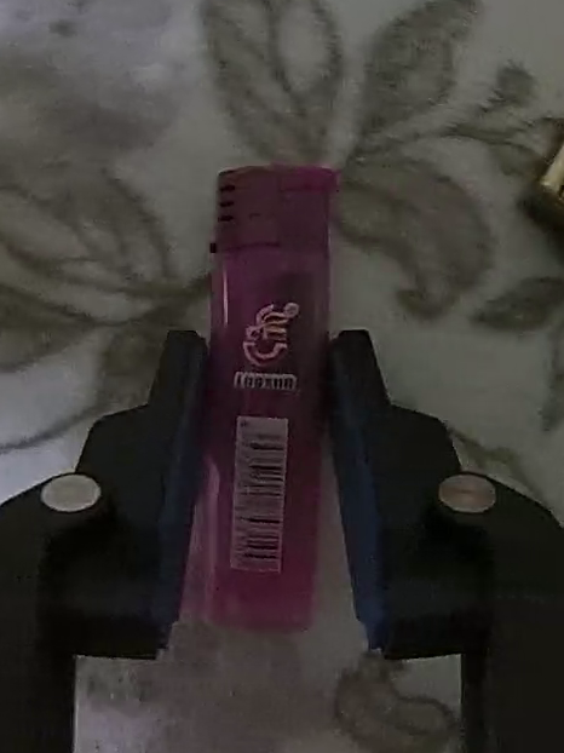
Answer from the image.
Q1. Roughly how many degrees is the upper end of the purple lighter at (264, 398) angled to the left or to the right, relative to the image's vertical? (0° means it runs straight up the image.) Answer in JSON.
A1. {"direction": "right", "degrees": 4}

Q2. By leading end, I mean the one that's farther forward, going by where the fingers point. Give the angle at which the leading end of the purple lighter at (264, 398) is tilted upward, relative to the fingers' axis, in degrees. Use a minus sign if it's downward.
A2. 61

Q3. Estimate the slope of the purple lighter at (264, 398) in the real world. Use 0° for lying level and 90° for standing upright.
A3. 1 deg

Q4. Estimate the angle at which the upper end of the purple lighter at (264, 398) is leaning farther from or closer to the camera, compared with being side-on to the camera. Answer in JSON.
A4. {"direction": "closer", "degrees": 5}

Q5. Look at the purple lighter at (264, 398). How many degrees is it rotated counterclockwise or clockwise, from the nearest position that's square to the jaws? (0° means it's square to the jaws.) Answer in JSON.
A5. {"direction": "CW", "degrees": 4}

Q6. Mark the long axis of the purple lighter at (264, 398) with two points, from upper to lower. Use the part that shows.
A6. (279, 165) and (248, 628)

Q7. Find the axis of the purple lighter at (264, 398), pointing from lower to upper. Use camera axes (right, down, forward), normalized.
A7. [0.06, -1.00, -0.05]

